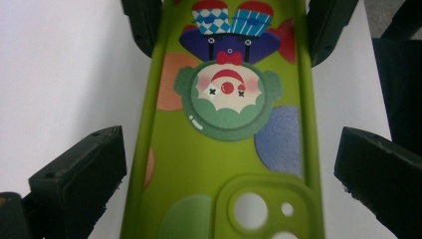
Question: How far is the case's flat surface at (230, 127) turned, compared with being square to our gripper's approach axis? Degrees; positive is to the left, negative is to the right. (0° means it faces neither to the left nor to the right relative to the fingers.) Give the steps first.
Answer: Normal (right, down, forward): (-0.01, -0.30, -0.95)
Fingers: (0.00, -0.32, 0.95)
Result: 1

